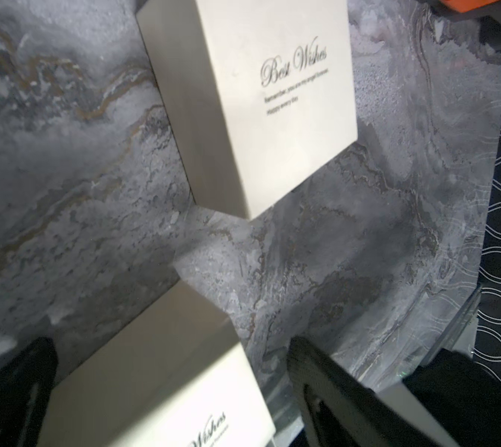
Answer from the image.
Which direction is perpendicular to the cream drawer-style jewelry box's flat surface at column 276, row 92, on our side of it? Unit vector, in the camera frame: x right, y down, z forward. (0.72, 0.19, -0.67)
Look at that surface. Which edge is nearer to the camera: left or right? Left.
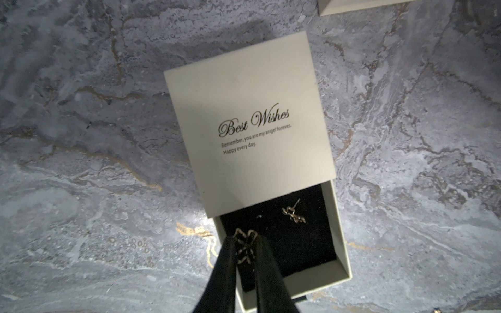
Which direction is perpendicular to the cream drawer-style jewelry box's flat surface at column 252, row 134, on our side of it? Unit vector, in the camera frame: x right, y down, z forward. (0.08, 0.14, -0.99)
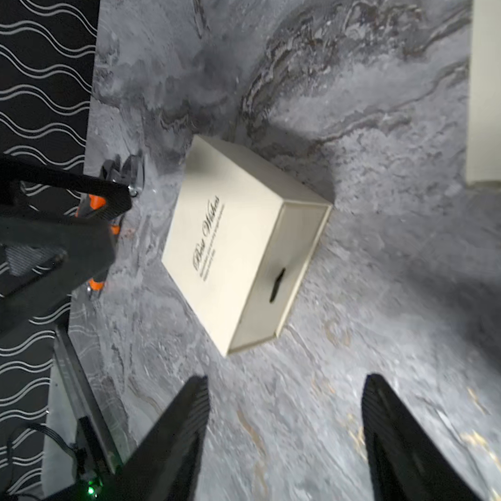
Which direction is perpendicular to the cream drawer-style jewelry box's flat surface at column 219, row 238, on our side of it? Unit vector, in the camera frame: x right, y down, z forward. (-0.76, 0.03, -0.64)
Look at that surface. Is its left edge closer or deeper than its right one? Deeper.
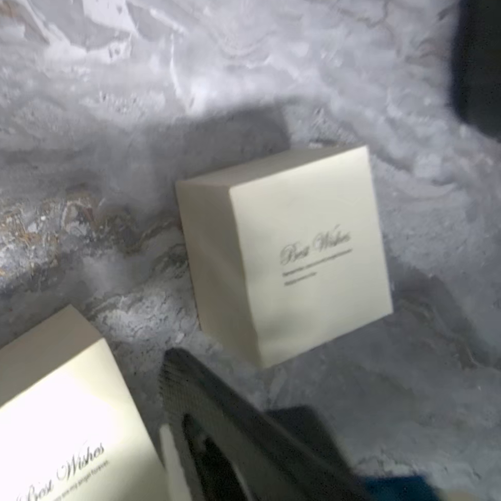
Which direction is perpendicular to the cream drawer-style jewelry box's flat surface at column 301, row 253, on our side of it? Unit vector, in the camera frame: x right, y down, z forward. (0.72, 0.16, -0.68)
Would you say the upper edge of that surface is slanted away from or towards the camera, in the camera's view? Towards.
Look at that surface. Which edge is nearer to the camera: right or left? Left.
